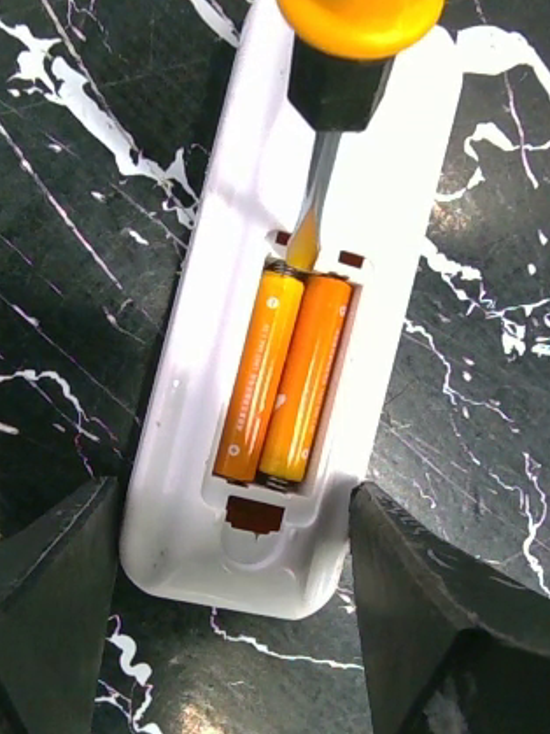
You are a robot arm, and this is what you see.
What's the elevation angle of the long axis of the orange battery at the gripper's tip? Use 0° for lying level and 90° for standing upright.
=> 1°
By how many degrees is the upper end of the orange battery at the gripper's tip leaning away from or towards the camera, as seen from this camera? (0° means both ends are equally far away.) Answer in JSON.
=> {"direction": "away", "degrees": 2}
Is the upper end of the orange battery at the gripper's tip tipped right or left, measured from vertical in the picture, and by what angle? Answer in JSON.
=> {"direction": "right", "degrees": 15}
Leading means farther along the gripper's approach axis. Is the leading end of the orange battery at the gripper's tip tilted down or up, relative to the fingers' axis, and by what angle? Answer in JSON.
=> {"direction": "up", "degrees": 42}
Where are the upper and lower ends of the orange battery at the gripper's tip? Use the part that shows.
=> (x=289, y=264) and (x=230, y=479)
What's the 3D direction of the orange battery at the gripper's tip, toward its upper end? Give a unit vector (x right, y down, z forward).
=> (0.26, -0.96, 0.06)
